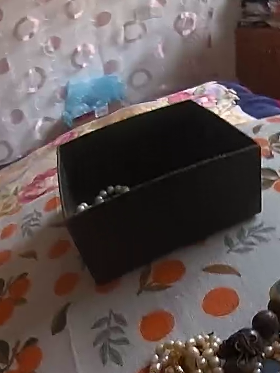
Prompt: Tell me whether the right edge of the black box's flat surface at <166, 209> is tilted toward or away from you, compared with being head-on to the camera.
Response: away

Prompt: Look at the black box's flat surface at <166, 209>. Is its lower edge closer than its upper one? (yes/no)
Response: no

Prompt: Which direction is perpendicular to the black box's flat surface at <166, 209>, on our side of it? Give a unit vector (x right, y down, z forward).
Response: [0.28, 0.45, -0.85]

